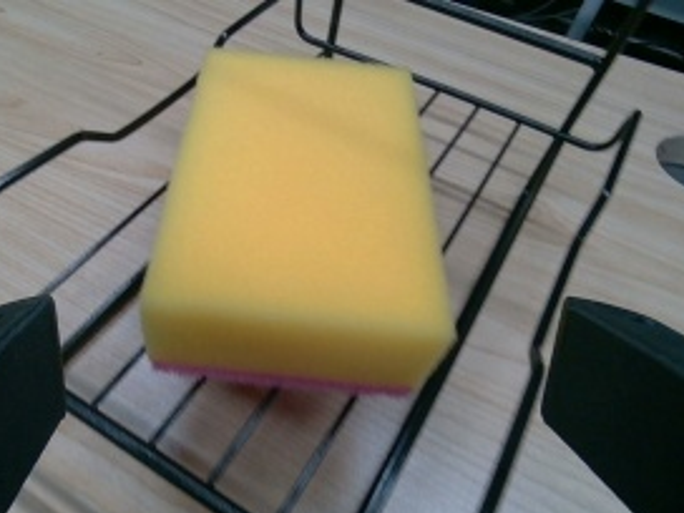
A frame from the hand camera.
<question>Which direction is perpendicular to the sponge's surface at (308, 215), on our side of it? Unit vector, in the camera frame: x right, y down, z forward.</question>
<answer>x=0.17, y=-0.65, z=-0.74</answer>
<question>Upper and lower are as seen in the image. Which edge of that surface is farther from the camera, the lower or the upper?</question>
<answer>The upper edge</answer>
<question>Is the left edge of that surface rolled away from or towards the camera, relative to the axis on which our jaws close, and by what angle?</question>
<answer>3° towards the camera</answer>
